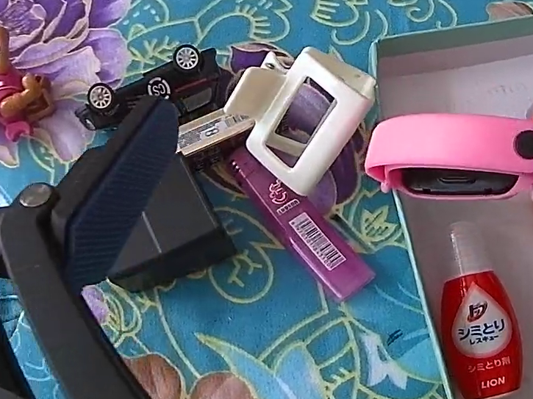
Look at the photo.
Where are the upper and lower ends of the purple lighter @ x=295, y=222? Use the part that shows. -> x=235, y=151 and x=360, y=289
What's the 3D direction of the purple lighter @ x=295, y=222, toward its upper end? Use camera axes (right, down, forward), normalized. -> x=-0.59, y=-0.74, z=0.33
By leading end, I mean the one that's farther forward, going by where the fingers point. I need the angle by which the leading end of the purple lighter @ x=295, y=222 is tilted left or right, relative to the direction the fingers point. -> left by 47°
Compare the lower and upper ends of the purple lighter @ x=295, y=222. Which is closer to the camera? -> lower
